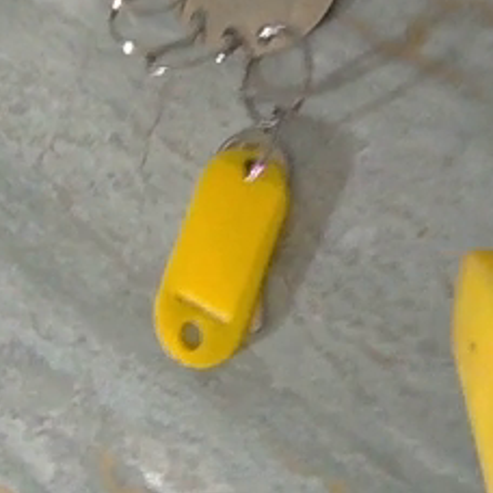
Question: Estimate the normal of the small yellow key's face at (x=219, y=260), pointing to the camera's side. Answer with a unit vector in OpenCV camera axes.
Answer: (-0.41, -0.02, -0.91)

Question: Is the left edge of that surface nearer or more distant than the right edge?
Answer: more distant

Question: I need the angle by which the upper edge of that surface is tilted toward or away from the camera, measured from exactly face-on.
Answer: 0°

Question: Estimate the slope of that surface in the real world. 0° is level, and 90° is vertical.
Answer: 4°

